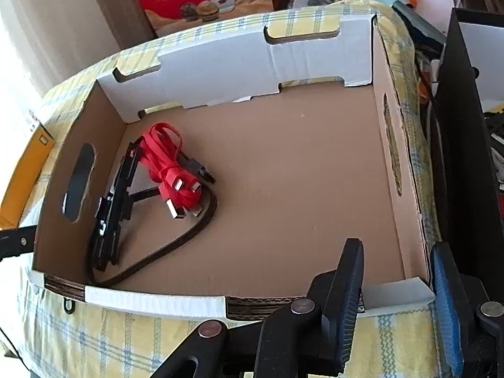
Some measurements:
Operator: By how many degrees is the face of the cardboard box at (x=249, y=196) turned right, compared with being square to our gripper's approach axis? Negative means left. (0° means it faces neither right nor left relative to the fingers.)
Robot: 4
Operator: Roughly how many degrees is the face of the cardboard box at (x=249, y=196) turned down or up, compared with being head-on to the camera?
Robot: up by 27°
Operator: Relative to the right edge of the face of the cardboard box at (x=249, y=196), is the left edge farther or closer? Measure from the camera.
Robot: farther
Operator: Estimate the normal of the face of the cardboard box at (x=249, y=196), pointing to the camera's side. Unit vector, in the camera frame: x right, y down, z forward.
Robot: (-0.35, -0.45, -0.82)
